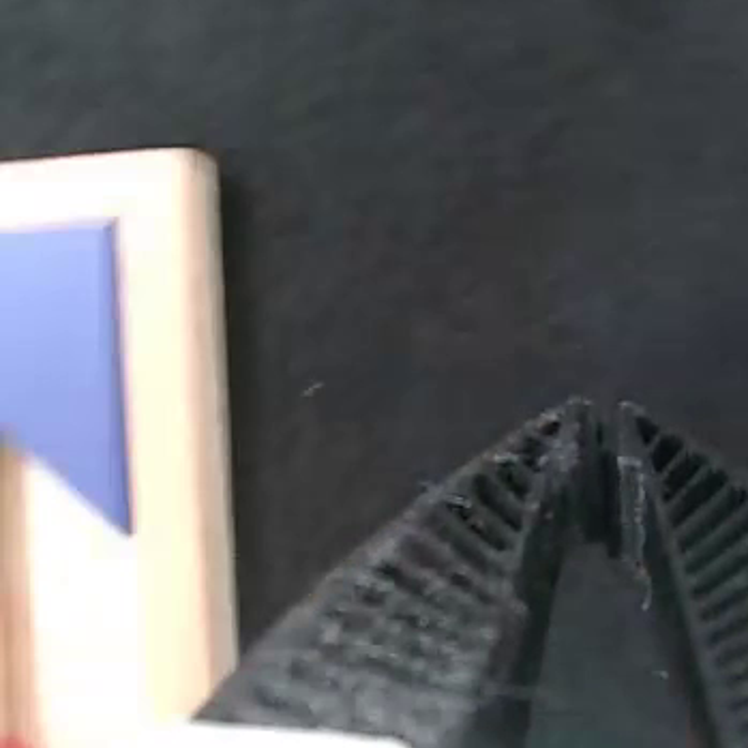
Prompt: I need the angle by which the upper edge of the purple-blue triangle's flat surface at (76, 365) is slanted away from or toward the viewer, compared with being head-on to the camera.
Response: 1° away.

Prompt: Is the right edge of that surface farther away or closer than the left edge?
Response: Closer.

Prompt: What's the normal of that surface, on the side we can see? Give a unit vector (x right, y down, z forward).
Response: x=-0.32, y=0.00, z=-0.95

